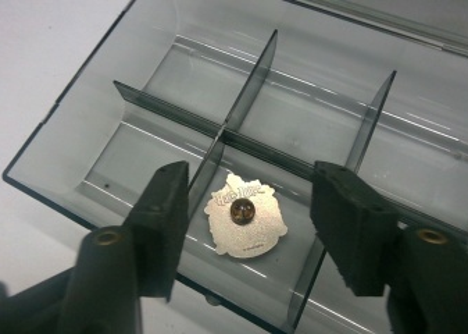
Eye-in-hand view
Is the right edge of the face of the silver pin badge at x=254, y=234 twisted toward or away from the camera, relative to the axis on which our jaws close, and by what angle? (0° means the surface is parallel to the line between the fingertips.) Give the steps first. Normal (right, down, forward): [-0.05, -0.32, -0.95]
Line between the fingertips: [1.00, 0.01, 0.04]
Result: 5° toward
